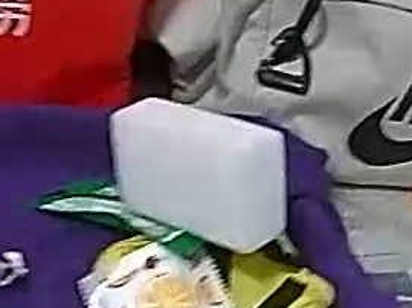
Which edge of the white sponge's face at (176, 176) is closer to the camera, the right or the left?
the right edge
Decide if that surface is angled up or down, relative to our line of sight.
down
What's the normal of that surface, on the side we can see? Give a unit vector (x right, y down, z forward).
(-0.59, 0.19, -0.79)
